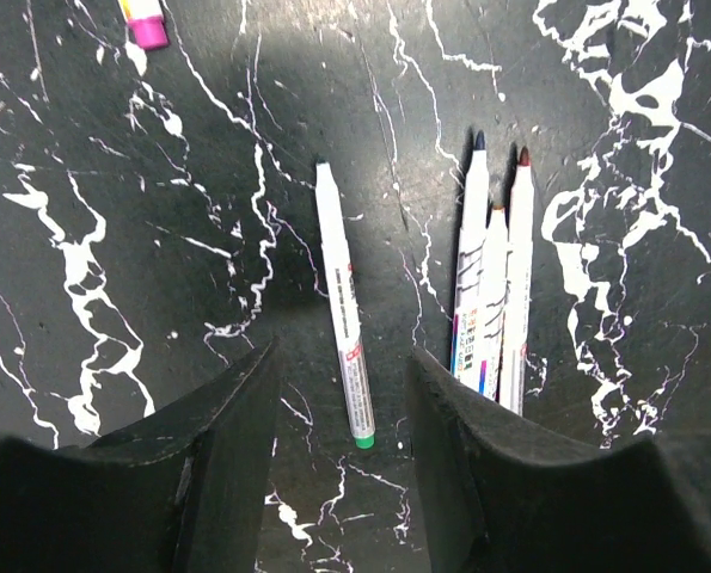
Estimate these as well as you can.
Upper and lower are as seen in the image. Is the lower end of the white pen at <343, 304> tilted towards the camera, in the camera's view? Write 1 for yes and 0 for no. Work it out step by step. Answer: Ends: lower <365, 448>; upper <322, 163>
Axis, upper to lower (right, down, forward): [0.13, 0.92, 0.37]
Result: 0
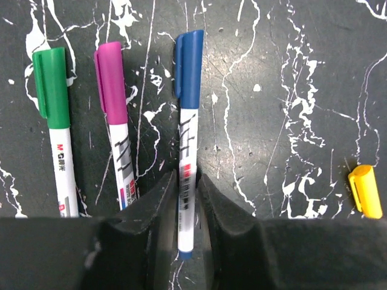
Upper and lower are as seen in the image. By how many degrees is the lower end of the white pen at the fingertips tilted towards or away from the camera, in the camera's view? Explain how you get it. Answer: Ends: lower <186, 258>; upper <190, 30>
Axis, upper to lower (right, down, forward): [-0.02, 0.96, 0.28]
Result: 20° away
